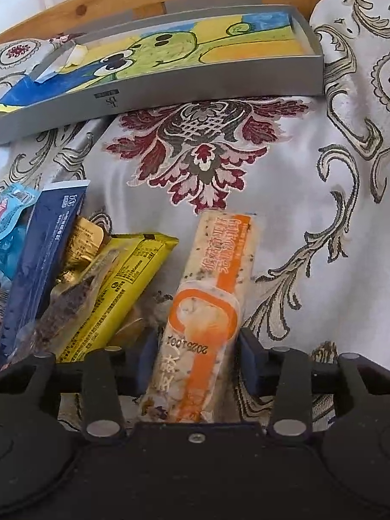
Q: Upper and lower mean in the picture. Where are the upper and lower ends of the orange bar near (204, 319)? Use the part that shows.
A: (231, 210) and (175, 426)
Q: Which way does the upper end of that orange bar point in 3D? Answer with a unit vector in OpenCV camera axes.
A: [0.25, -0.83, 0.49]
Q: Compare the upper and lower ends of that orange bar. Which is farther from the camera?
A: Upper.
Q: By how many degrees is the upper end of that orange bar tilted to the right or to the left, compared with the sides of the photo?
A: 15° right.
